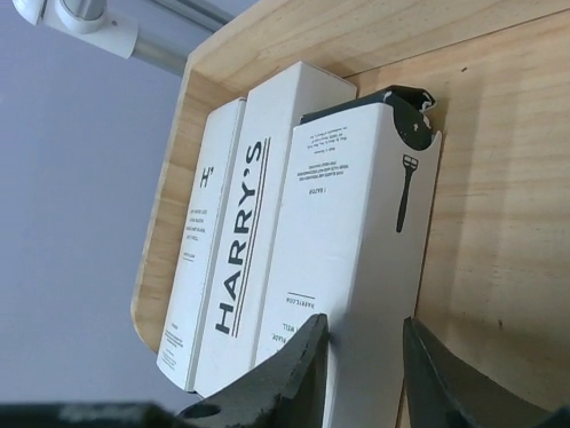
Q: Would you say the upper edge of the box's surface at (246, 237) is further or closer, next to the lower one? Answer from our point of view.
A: Further
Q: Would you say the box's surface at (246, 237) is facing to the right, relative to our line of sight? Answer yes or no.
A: No
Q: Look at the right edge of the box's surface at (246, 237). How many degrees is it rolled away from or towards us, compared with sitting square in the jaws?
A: 47 deg towards us
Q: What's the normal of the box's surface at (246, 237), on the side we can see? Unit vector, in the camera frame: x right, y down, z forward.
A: [-0.85, -0.22, -0.48]
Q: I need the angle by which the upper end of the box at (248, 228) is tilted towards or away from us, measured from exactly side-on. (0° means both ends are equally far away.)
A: 4 deg away from us
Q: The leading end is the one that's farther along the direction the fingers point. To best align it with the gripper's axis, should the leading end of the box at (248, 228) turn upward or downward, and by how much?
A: Turn it 38 deg downward
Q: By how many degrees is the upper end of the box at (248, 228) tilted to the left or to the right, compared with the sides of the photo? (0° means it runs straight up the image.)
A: 11 deg to the right
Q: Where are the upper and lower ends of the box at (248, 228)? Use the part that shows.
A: (281, 54) and (217, 398)
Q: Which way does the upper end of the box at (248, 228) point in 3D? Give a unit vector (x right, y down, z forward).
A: [0.19, -0.98, 0.11]
